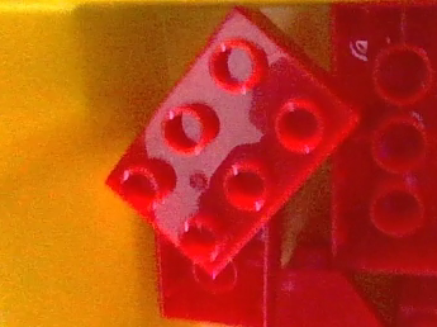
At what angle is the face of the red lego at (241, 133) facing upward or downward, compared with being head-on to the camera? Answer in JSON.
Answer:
{"direction": "down", "degrees": 13}
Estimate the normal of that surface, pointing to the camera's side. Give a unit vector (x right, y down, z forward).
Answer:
x=-0.26, y=0.28, z=-0.93
